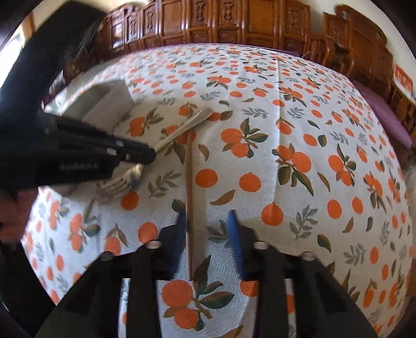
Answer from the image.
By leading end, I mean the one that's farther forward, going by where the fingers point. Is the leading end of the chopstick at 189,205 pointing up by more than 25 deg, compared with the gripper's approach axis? Yes.
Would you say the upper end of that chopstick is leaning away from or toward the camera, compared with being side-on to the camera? Away from the camera.
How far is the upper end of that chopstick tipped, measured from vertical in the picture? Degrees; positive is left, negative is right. 1
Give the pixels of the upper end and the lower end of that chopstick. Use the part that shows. 189,129 and 191,280
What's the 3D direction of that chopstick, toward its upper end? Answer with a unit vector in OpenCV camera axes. [-0.06, -0.82, 0.56]
